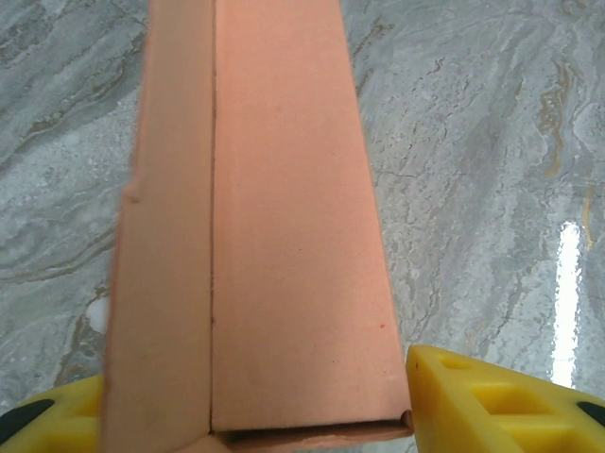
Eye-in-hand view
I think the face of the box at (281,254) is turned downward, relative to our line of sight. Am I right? no
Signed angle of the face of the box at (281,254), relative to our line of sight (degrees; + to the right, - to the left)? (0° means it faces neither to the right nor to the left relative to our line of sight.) -5
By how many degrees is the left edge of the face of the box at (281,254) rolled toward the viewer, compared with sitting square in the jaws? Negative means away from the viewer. 0
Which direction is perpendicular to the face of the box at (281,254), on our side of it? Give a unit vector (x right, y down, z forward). x=-0.03, y=-0.37, z=-0.93
